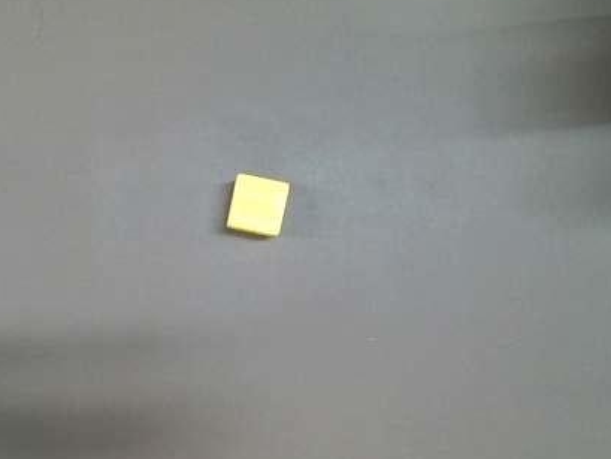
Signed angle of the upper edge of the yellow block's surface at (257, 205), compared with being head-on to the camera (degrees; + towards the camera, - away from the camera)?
-3
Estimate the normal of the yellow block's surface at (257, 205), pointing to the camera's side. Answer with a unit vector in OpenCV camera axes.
x=0.14, y=-0.02, z=-0.99
